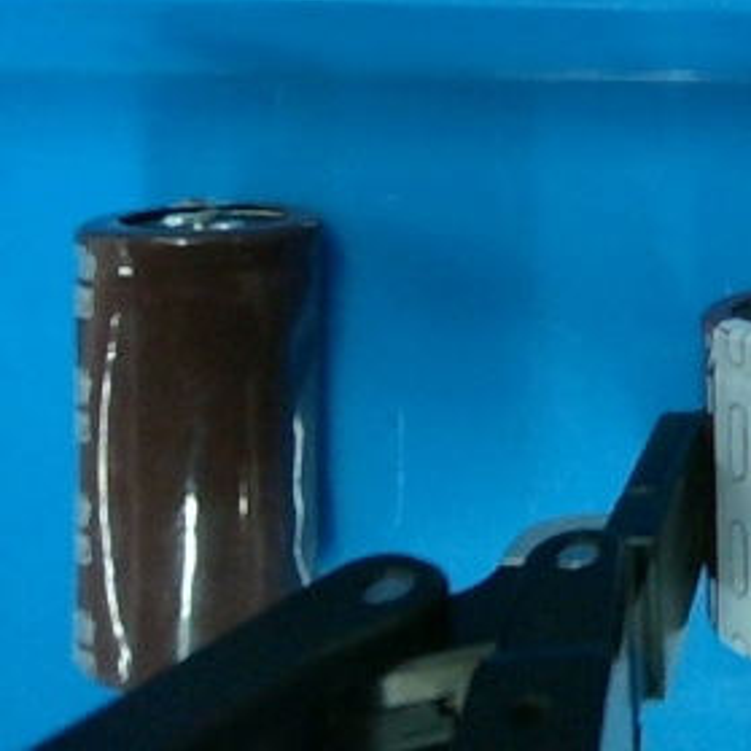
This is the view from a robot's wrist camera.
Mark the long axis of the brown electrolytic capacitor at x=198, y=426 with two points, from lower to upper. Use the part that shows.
x=195, y=670 and x=199, y=203

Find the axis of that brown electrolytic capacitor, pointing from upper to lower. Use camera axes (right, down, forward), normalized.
[0.03, 0.96, 0.27]

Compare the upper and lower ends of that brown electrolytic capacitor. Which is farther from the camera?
Lower

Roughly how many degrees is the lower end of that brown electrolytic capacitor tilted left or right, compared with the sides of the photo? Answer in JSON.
{"direction": "left", "degrees": 1}

